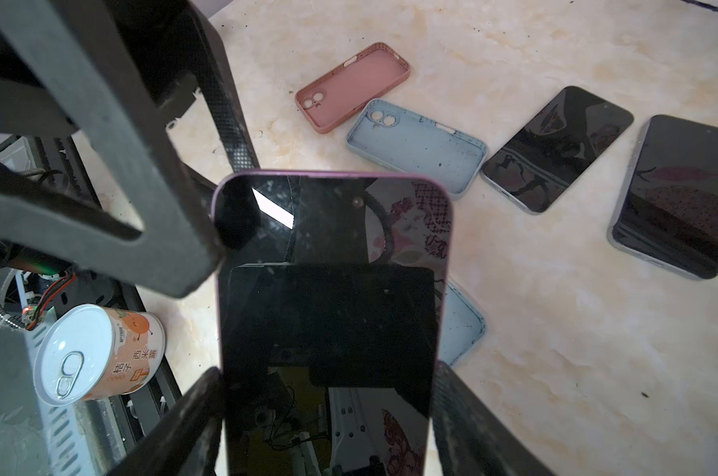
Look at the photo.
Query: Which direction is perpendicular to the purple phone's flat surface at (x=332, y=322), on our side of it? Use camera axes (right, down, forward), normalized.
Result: x=0.10, y=0.22, z=-0.97
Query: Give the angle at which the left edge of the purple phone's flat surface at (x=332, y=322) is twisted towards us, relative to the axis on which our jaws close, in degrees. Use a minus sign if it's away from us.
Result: -1
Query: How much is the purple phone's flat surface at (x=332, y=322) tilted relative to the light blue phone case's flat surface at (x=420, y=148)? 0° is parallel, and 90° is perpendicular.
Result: 34°
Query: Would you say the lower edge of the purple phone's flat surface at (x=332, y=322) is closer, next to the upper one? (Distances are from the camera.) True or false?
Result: false
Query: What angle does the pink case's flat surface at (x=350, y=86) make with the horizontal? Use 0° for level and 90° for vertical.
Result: 1°
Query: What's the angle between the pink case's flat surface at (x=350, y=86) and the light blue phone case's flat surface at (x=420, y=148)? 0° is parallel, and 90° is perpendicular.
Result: 1°
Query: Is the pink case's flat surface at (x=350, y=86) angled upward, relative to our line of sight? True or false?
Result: true
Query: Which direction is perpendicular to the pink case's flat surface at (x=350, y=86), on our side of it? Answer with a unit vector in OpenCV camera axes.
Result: x=-0.07, y=-0.34, z=-0.94
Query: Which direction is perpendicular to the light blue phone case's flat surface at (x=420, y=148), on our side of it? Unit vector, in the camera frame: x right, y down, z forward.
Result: x=-0.08, y=-0.34, z=-0.94
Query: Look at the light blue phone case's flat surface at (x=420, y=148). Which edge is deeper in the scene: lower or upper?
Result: the upper edge
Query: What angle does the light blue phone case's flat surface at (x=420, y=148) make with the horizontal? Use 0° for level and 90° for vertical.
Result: 1°
